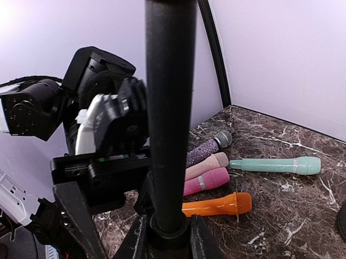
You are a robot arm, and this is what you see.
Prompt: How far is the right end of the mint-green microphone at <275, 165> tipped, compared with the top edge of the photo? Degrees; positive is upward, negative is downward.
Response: -2

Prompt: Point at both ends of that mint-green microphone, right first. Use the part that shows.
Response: <320, 166> and <229, 163>

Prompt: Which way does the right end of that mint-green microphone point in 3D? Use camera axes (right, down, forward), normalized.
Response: (0.83, -0.02, -0.56)

